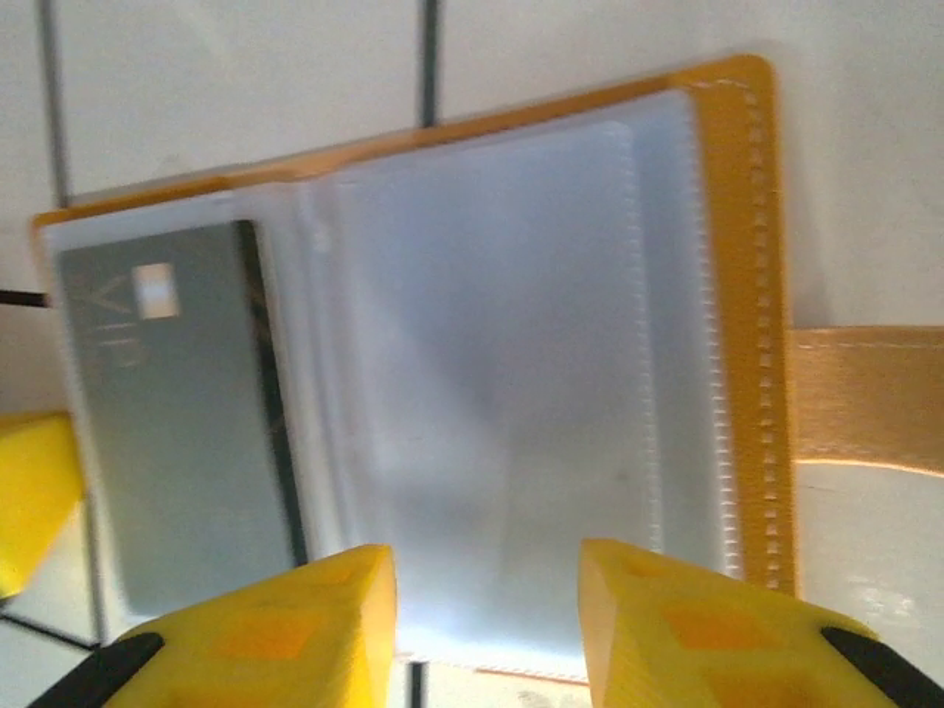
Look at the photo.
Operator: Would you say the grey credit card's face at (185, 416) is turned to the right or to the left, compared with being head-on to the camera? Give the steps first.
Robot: Normal (right, down, forward): [-0.29, 0.12, -0.95]
Result: To the left.
